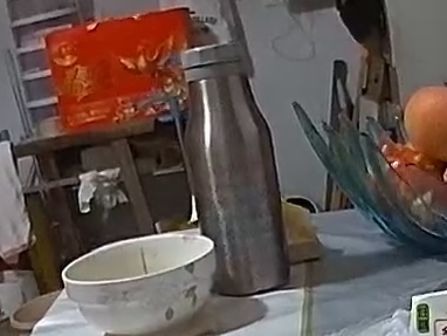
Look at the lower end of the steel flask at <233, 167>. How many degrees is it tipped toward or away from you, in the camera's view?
2° away from me
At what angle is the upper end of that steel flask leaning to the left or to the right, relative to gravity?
2° to the left
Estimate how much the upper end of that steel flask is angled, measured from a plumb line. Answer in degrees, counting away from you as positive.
7
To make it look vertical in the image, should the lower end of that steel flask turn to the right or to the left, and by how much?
Turn it 11° to the left
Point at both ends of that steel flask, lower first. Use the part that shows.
<256, 294> and <208, 42>
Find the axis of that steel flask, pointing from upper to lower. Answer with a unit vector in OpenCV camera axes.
(0.19, 0.98, 0.03)
